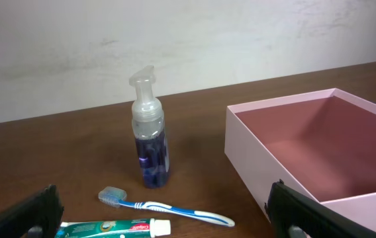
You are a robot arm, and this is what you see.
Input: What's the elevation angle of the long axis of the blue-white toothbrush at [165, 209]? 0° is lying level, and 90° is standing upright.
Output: 0 degrees
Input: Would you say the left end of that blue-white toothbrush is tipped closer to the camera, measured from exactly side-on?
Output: no
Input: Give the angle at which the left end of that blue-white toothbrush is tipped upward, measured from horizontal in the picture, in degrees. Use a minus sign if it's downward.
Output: 11
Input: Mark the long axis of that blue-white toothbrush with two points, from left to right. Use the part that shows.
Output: [98, 195] and [234, 222]
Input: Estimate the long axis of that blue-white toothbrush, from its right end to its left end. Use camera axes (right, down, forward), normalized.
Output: [-0.98, -0.06, 0.20]
